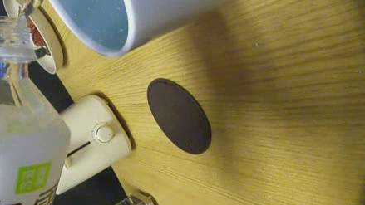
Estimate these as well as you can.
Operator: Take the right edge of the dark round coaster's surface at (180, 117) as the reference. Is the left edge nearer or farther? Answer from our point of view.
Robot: Farther.
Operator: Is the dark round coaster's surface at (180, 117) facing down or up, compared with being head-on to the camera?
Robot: Down.
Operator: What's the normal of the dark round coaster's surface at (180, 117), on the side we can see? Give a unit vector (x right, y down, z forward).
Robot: [-0.68, 0.48, -0.55]
